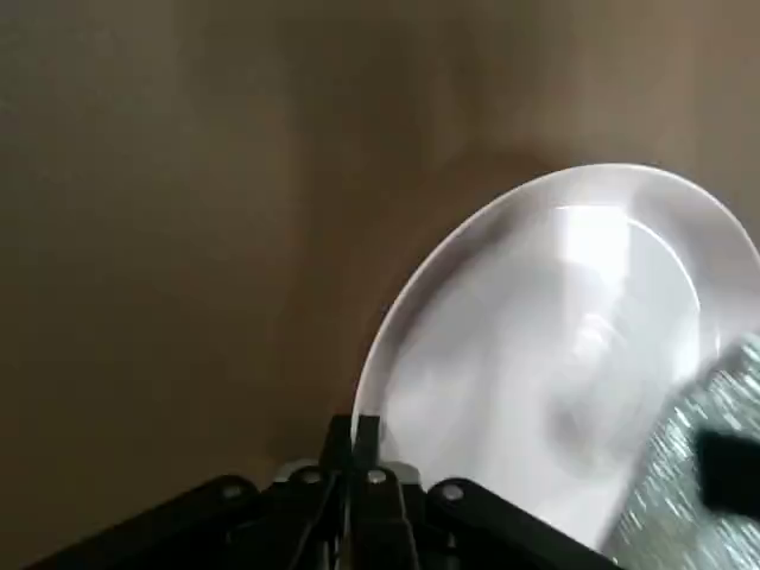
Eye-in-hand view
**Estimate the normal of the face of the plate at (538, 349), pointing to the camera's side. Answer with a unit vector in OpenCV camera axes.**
x=0.28, y=0.18, z=-0.94

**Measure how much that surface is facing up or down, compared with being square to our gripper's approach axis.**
4° down.

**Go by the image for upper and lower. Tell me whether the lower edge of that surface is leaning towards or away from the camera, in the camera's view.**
Away from the camera.

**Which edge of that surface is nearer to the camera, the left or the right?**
The left edge.

